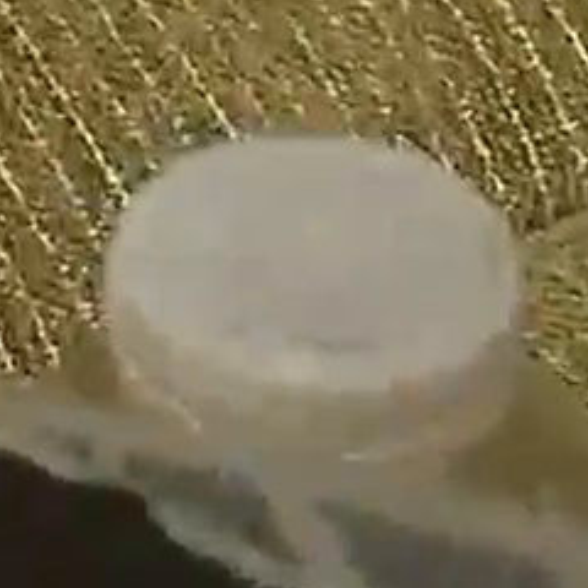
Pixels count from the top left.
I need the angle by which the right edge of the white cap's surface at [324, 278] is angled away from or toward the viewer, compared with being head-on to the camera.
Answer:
away from the viewer by 5°
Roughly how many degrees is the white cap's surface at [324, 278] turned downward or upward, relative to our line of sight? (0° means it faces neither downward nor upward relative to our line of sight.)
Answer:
upward by 46°
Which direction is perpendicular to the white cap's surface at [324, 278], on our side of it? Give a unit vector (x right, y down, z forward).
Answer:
[0.05, -0.71, -0.70]
